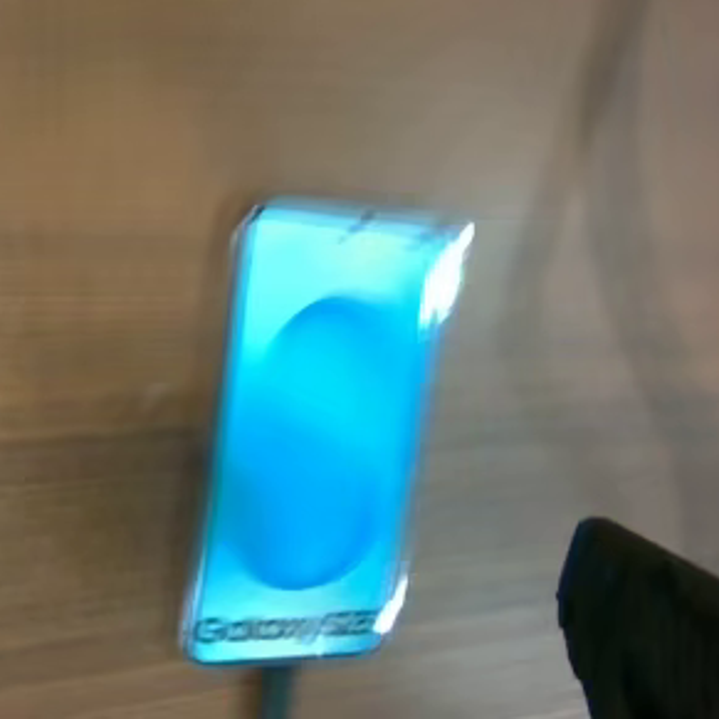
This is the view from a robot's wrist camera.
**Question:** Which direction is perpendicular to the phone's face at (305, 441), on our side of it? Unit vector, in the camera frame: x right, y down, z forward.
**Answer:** (0.49, 0.23, -0.84)

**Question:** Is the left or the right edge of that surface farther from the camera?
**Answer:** The right edge

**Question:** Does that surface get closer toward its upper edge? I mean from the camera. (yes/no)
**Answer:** Yes

